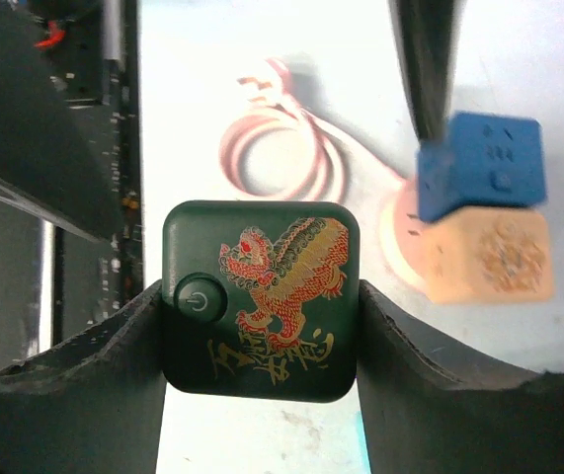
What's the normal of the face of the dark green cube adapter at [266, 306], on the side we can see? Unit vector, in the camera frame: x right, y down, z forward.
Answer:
[-0.07, 0.02, -1.00]
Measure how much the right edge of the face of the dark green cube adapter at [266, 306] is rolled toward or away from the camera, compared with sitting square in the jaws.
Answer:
6° toward the camera.
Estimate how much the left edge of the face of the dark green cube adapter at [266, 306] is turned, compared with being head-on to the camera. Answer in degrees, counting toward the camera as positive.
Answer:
-6
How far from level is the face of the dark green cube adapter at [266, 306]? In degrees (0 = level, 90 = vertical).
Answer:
17°.
